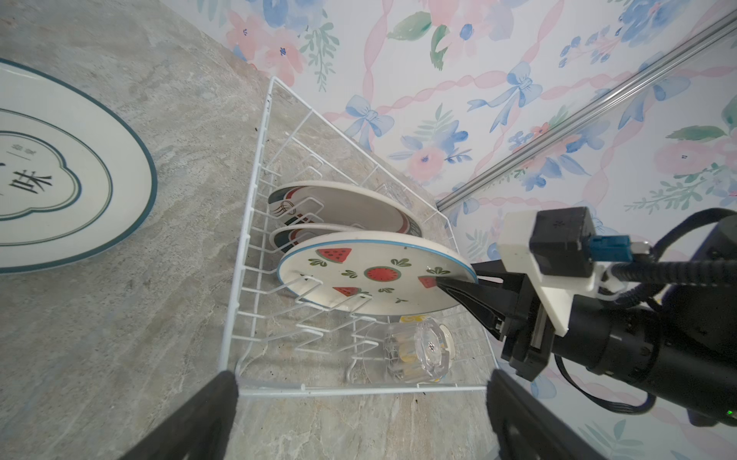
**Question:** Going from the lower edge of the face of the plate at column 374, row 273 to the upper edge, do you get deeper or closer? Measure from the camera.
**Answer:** Closer

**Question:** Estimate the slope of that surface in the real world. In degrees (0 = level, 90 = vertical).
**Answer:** 85°

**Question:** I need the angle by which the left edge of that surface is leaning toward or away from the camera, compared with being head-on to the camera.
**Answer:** 2° away

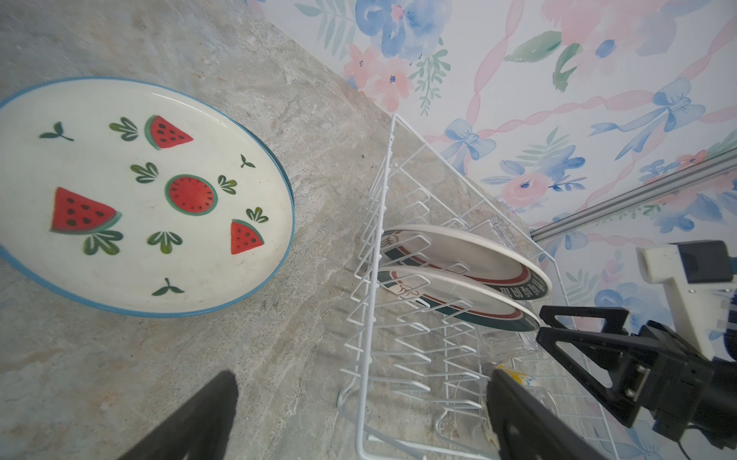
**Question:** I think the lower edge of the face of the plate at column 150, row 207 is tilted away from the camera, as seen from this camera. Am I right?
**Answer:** No

